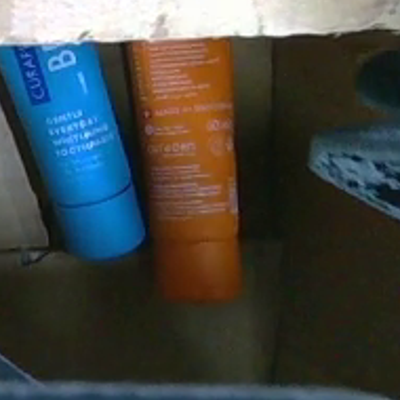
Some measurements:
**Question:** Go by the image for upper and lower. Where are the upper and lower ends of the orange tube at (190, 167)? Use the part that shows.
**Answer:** (183, 38) and (196, 300)

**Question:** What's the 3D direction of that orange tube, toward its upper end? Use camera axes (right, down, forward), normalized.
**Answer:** [-0.03, -0.98, -0.20]

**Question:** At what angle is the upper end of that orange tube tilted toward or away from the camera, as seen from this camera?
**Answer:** toward the camera by 10°

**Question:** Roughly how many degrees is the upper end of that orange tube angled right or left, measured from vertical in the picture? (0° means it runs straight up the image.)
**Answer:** left by 3°

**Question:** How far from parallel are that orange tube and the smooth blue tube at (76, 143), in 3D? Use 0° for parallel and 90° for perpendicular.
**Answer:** 16°

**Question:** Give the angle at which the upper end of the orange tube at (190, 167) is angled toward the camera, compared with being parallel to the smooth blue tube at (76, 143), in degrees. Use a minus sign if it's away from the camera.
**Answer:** -9

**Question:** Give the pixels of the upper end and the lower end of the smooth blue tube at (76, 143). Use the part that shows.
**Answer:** (38, 33) and (115, 257)

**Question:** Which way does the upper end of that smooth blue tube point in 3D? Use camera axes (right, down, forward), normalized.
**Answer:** [-0.26, -0.90, -0.35]

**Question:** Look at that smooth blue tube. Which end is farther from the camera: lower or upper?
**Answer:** the lower end

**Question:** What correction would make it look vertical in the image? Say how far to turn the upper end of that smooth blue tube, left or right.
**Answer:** turn it right by 19°

